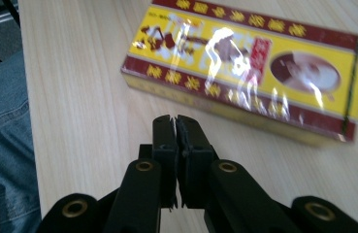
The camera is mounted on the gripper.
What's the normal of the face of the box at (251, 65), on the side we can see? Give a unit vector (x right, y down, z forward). [0.00, -0.28, -0.96]
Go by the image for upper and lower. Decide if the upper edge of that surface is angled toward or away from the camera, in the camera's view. Away from the camera.
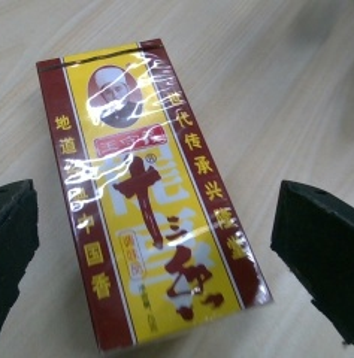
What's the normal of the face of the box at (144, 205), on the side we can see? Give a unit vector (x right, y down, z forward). [0.14, -0.40, -0.91]
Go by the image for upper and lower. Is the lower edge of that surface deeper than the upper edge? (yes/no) No.
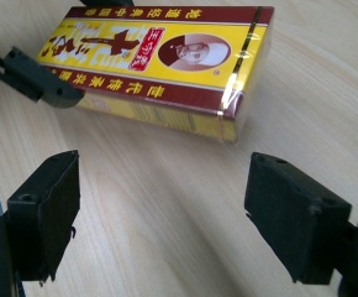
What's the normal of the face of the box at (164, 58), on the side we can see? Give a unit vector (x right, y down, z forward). [-0.20, -0.42, -0.89]
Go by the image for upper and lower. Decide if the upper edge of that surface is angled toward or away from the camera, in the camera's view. Away from the camera.
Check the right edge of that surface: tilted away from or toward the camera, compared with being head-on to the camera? Toward the camera.
